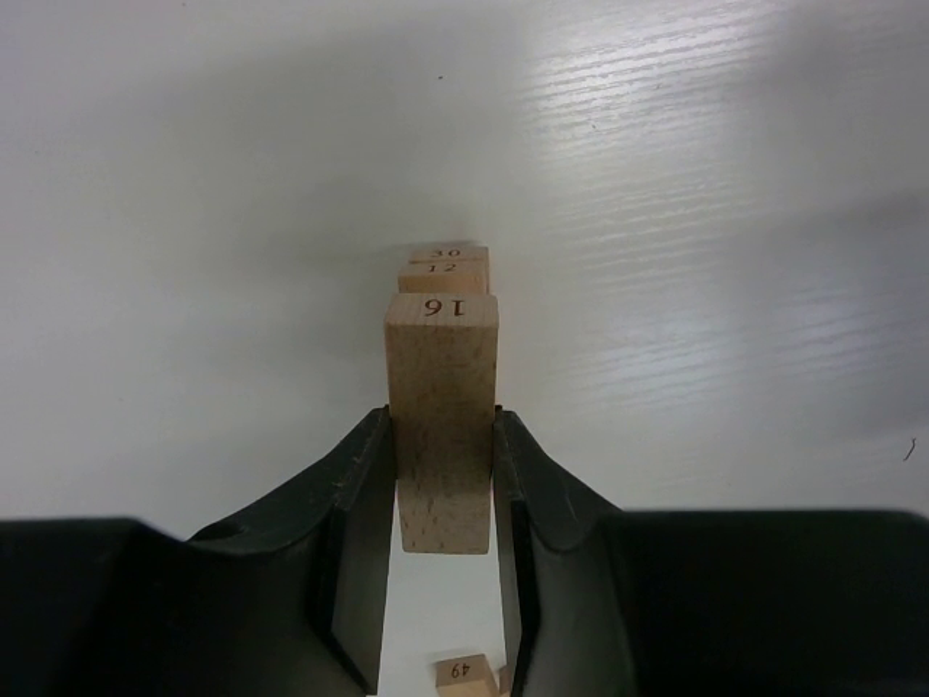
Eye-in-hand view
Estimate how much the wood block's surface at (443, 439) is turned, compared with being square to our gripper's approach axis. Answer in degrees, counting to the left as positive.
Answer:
4
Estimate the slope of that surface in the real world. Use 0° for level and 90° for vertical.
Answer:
7 degrees.
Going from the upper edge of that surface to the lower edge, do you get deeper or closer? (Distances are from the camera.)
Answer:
Deeper.
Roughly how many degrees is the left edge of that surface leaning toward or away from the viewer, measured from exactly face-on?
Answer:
7 degrees away from the viewer.
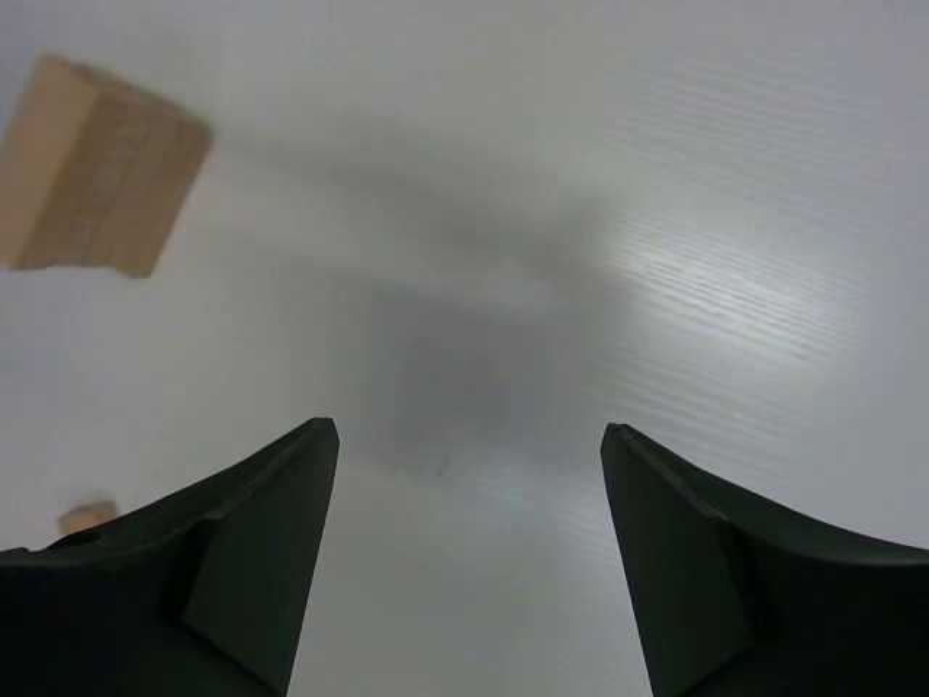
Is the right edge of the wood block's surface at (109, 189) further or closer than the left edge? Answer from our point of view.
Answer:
Further.
